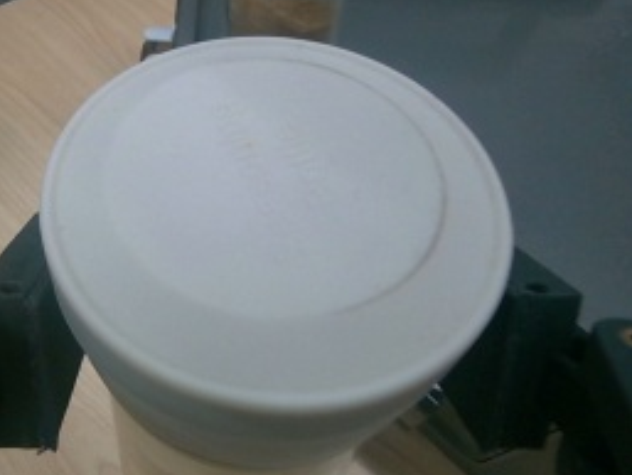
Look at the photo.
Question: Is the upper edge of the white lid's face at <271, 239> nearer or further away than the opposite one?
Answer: Further away.

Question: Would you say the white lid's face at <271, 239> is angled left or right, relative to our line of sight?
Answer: Right.

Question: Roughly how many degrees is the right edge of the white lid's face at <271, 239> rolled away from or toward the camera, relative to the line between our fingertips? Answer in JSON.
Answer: {"direction": "away", "degrees": 1}

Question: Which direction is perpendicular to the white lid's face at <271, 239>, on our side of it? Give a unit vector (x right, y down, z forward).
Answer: [0.19, -0.55, -0.81]

